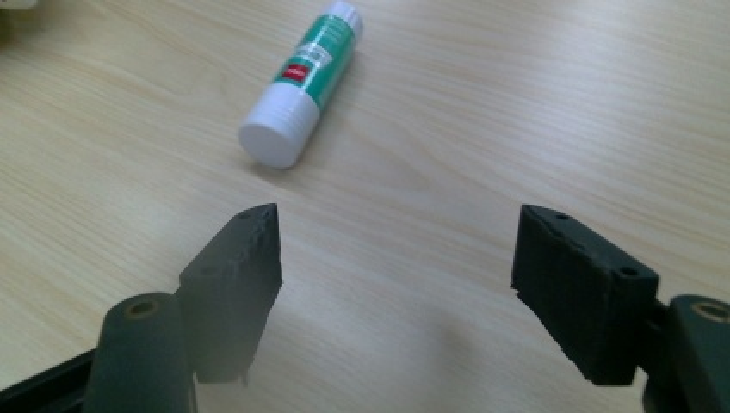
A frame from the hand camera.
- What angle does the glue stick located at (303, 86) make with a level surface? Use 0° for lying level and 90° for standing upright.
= 2°
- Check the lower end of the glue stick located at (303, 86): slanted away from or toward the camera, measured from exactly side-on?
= Toward
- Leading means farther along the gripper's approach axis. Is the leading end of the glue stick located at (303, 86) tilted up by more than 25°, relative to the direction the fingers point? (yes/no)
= Yes
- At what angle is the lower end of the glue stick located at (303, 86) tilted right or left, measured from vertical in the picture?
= Left by 32°
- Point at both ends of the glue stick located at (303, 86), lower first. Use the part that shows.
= (256, 160) and (353, 7)
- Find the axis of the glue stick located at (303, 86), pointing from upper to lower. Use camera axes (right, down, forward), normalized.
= [-0.32, 0.80, -0.50]
